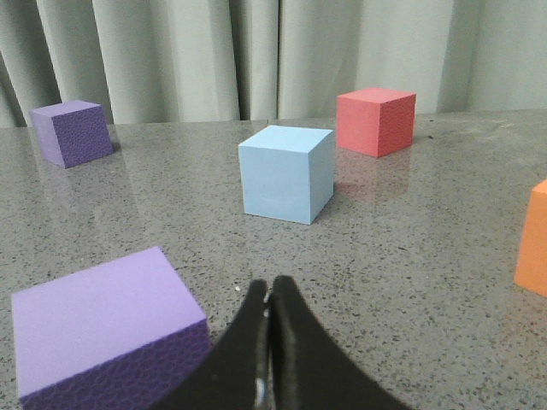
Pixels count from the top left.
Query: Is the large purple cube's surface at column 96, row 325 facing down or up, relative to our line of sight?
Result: Up.
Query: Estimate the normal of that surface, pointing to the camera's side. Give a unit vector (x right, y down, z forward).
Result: x=-0.04, y=-0.89, z=-0.45
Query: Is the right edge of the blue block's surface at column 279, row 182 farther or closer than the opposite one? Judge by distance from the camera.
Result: Closer.
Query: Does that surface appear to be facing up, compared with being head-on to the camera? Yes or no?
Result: No.
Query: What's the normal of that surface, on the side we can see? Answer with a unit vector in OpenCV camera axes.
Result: x=-0.41, y=0.41, z=-0.81
